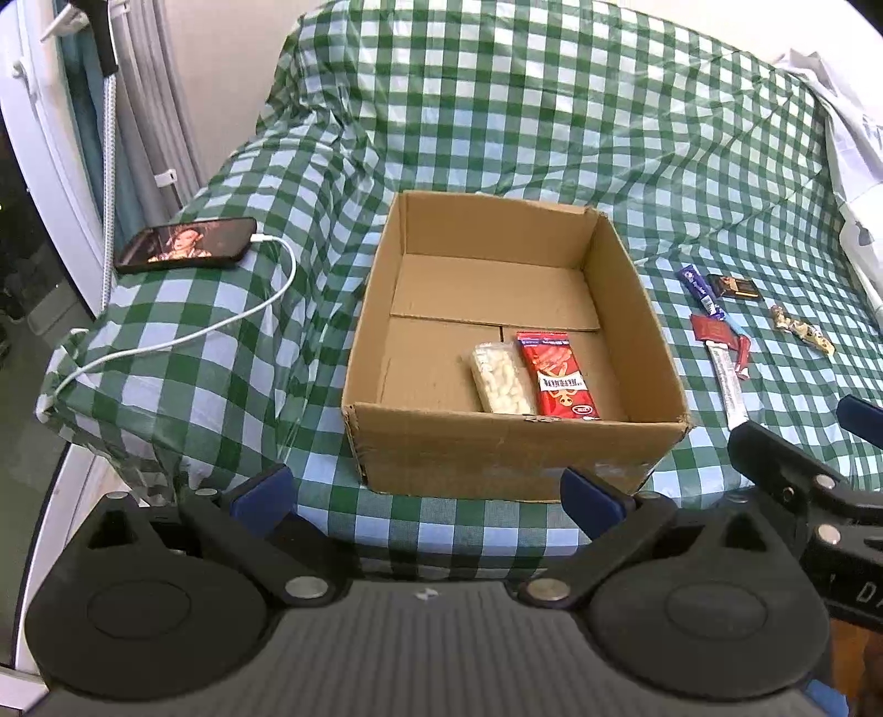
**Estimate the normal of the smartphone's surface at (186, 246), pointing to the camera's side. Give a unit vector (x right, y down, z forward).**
x=0.13, y=-0.64, z=-0.76

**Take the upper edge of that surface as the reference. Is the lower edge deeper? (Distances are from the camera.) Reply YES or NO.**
NO

